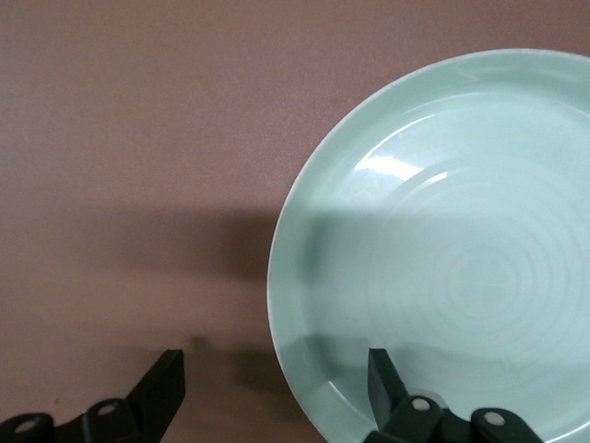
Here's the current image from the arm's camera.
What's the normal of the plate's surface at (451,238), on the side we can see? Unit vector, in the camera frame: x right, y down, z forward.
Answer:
x=-0.07, y=0.10, z=-0.99
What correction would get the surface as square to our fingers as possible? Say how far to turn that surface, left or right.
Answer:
Turn it 3° right
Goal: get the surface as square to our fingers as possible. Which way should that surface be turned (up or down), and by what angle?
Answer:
Turn it 1° up
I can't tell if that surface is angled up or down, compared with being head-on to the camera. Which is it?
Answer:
Down
